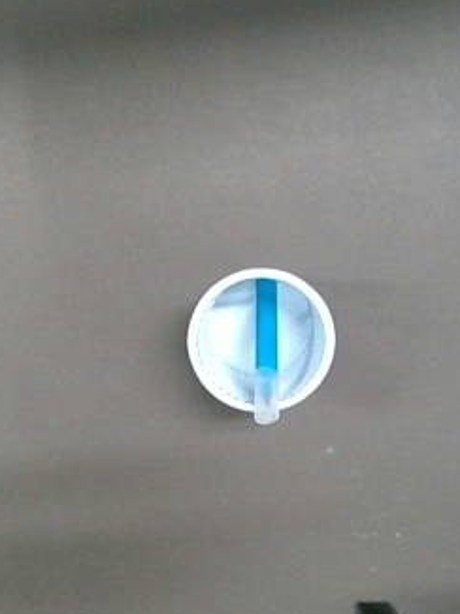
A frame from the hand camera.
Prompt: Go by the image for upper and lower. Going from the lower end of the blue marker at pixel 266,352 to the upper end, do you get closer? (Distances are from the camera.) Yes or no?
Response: no

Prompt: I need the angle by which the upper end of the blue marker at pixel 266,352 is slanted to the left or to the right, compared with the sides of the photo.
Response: 1° right

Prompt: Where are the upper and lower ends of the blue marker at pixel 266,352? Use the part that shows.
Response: 267,279 and 266,424

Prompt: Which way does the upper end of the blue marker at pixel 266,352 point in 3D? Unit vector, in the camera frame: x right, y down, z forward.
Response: (0.04, -0.72, 0.70)

